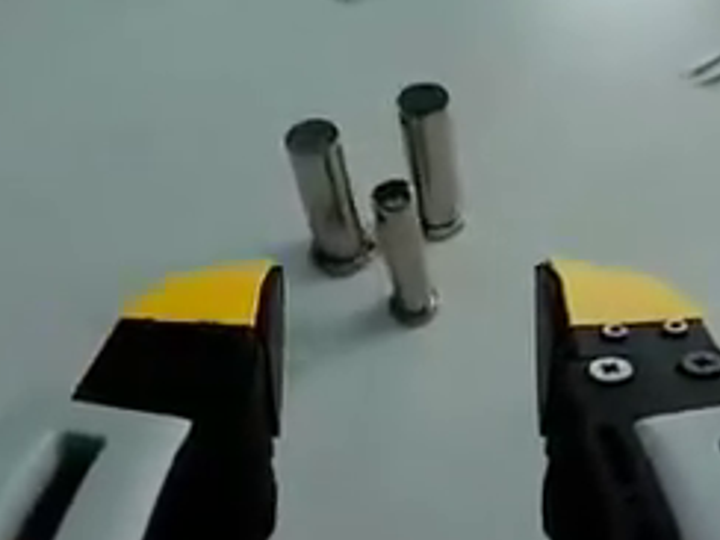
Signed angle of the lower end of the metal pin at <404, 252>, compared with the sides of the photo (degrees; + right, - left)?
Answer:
12
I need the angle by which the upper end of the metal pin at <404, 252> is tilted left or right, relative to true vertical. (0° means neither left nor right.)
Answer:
Left by 2 degrees
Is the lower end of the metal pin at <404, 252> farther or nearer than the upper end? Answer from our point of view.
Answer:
Farther
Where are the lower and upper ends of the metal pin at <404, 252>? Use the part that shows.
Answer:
<420, 323> and <388, 180>
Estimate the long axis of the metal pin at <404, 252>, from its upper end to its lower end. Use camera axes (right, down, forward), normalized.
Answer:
(0.18, 0.63, 0.75)
